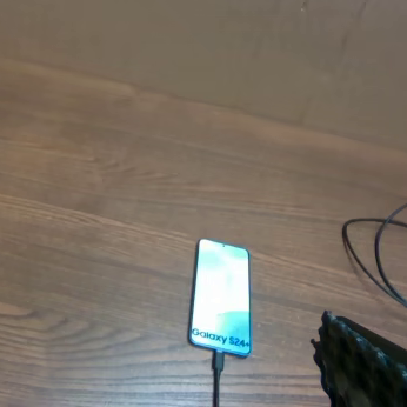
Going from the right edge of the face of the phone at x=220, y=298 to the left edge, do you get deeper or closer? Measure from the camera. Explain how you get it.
Normal (right, down, forward): [0.27, -0.67, -0.70]
Result: closer
